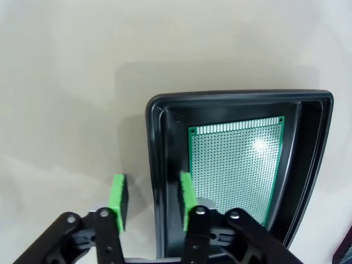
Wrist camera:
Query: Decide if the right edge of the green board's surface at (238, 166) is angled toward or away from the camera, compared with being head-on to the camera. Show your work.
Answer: Normal (right, down, forward): x=0.16, y=0.36, z=-0.92
Result: away from the camera
